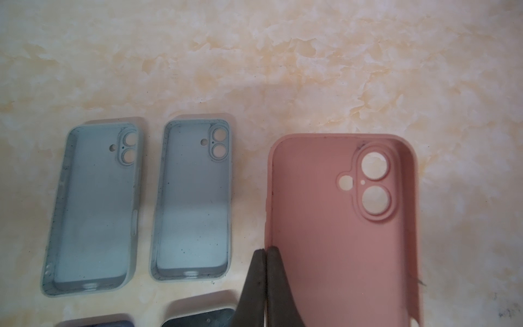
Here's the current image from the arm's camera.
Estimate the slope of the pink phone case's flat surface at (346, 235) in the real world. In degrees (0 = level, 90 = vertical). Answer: 13°.
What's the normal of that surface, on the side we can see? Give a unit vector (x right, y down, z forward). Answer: [-0.07, -0.02, -1.00]
